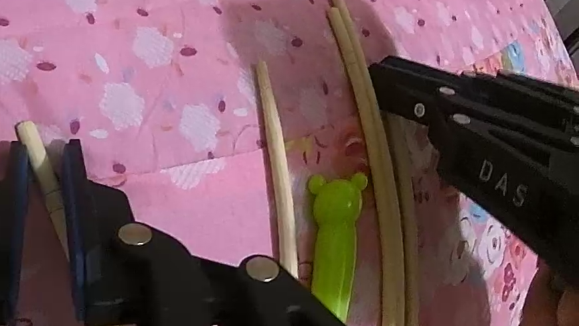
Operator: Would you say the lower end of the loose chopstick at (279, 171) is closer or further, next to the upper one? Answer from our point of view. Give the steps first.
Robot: Ends: lower (288, 280); upper (258, 62)
Axis, upper to lower (right, down, forward): (0.19, 0.96, -0.18)
Result: closer
